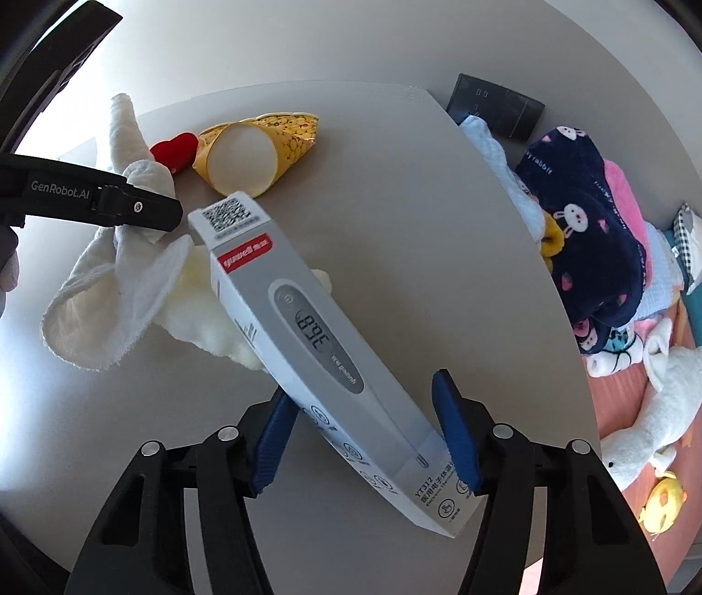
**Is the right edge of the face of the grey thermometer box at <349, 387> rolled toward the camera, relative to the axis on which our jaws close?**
No

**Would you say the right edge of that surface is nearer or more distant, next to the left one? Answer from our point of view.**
More distant

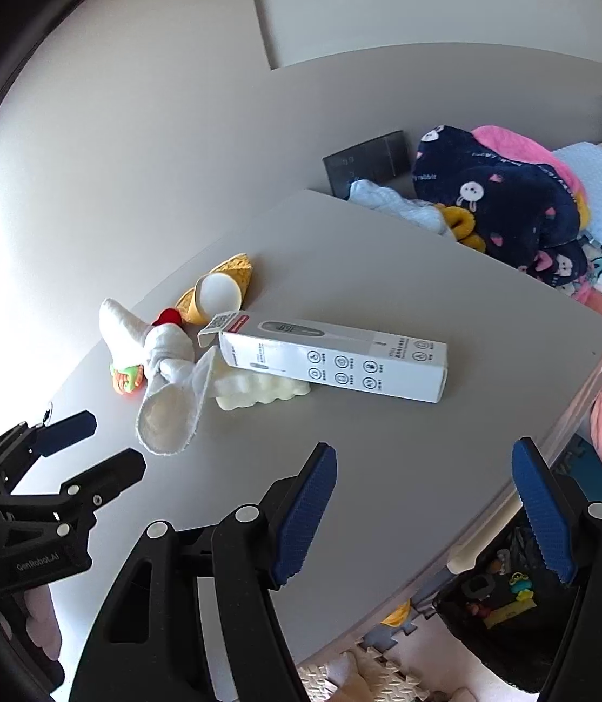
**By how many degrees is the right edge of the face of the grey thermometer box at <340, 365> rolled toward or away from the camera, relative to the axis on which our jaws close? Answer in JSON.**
{"direction": "toward", "degrees": 4}

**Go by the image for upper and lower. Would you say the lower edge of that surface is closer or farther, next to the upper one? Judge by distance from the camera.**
Farther

